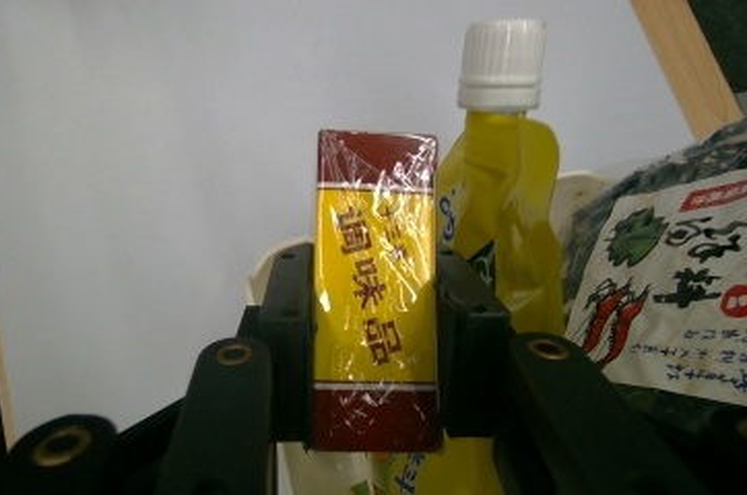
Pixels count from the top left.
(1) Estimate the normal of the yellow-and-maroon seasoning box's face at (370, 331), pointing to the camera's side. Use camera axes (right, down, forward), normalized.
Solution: x=0.11, y=-0.16, z=-0.98
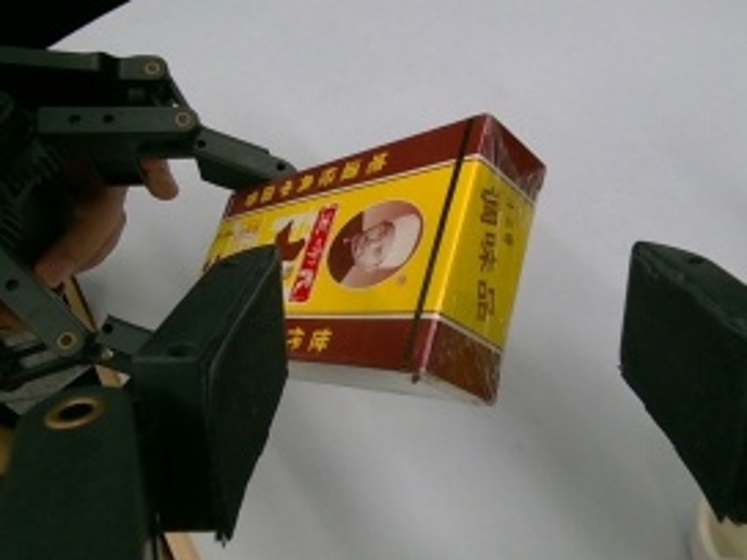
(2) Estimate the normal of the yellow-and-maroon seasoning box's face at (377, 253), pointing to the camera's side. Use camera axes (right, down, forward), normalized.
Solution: x=-0.70, y=-0.37, z=-0.61
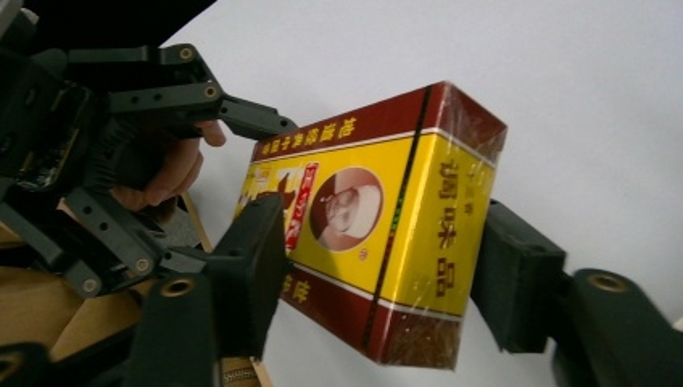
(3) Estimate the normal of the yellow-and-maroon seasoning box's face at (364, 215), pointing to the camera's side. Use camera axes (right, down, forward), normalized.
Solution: x=-0.79, y=-0.28, z=-0.55
